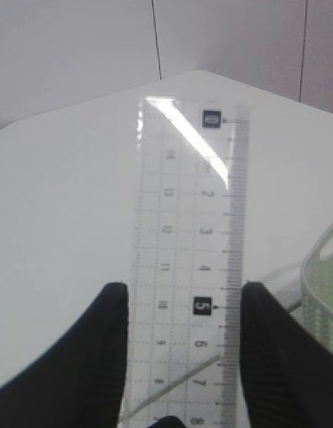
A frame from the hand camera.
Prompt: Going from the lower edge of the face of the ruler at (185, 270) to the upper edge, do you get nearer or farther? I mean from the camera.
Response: Nearer.

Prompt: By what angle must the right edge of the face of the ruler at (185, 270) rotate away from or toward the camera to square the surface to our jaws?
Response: 0 degrees.

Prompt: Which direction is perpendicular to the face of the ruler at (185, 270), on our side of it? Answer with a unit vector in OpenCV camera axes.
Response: (-0.03, 0.11, -0.99)

